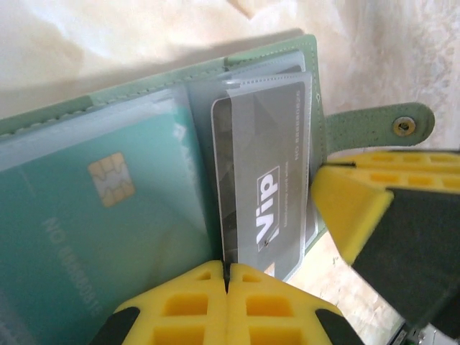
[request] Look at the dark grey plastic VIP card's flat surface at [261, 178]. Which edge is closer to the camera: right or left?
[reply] left
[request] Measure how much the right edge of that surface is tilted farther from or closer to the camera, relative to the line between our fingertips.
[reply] 47° farther
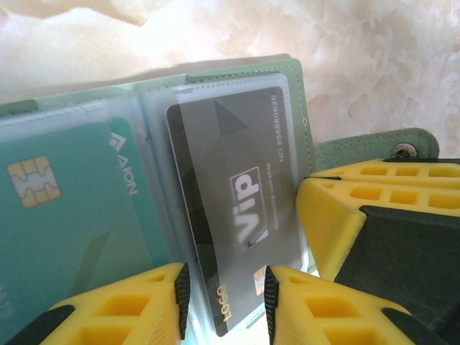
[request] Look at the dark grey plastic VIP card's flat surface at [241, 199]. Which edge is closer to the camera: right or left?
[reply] left
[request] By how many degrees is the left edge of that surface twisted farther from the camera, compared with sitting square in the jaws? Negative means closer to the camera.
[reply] -38
